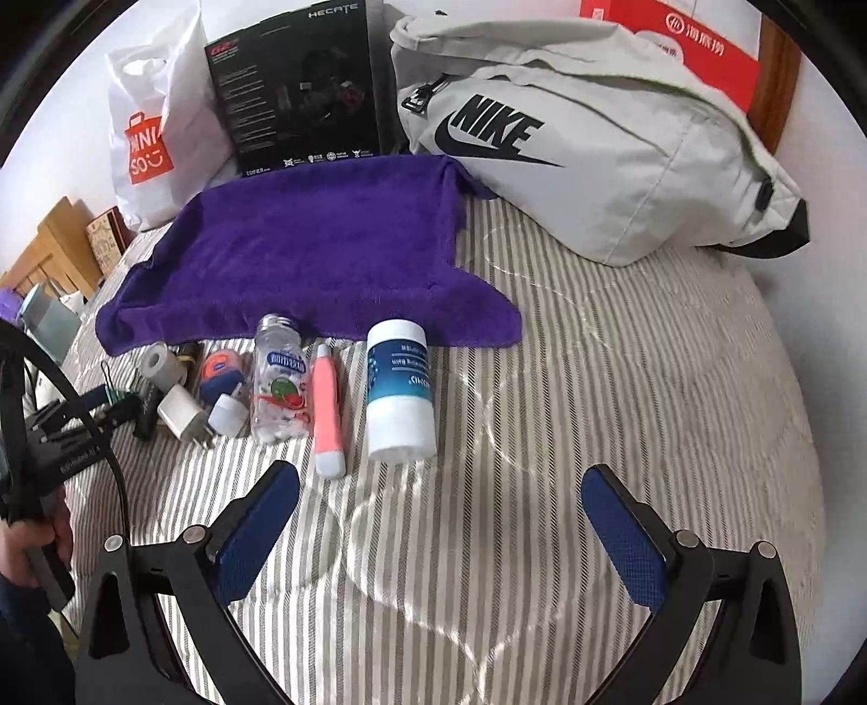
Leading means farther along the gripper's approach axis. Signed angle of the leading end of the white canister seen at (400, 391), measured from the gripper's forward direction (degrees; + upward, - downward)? 48
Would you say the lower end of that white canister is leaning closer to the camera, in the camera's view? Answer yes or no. Yes
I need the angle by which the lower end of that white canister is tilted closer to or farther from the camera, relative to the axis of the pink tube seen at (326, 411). 4 degrees farther
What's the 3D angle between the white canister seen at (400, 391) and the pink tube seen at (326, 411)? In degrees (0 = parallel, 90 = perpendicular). 6 degrees
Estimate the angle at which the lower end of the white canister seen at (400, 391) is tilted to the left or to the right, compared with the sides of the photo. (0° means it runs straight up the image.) 3 degrees right
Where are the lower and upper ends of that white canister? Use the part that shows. (404, 463) and (397, 319)
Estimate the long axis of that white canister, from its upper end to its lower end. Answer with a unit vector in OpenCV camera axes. x=0.09, y=0.86, z=-0.50
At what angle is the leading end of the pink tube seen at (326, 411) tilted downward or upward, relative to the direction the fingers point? 44 degrees up
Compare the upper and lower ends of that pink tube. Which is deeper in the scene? Upper
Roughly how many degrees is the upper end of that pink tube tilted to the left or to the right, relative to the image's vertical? 3 degrees left
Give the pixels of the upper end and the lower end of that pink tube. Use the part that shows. (325, 343) and (331, 480)
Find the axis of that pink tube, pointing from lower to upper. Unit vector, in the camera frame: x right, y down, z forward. x=-0.18, y=-0.82, z=0.55
